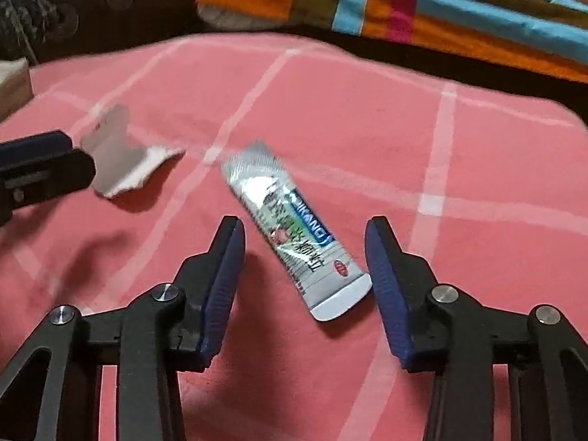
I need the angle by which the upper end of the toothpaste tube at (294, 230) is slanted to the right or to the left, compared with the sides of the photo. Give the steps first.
Ends: upper (241, 151); lower (350, 308)
Result: to the left by 35°

